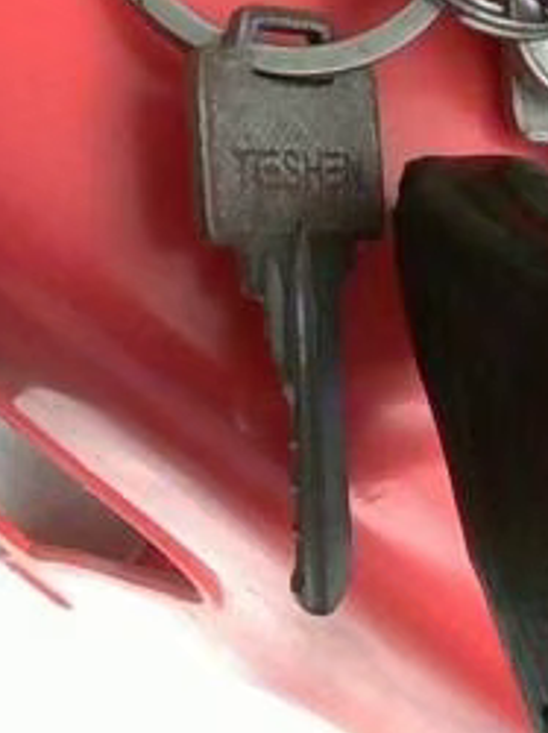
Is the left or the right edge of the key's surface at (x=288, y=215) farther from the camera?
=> Right
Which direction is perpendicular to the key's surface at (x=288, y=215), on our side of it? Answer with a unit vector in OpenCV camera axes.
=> (0.32, 0.01, -0.95)
